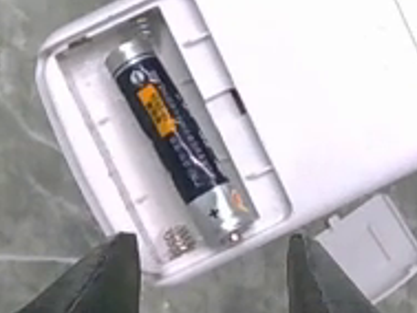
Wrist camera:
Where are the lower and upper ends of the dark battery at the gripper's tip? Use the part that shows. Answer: column 235, row 242 and column 123, row 43
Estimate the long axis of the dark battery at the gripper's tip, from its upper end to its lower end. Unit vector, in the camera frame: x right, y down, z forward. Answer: [0.49, 0.86, -0.12]
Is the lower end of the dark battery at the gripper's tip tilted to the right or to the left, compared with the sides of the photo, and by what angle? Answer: To the right by 29°.
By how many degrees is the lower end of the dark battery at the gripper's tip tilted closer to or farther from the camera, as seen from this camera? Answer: Closer to the camera by 8°.
